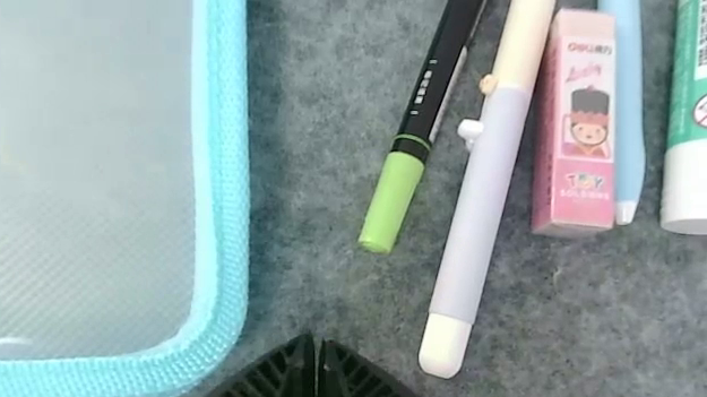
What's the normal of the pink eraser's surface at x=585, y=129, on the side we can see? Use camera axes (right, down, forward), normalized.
x=-0.01, y=-0.26, z=-0.96
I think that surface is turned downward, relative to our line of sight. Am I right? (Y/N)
N
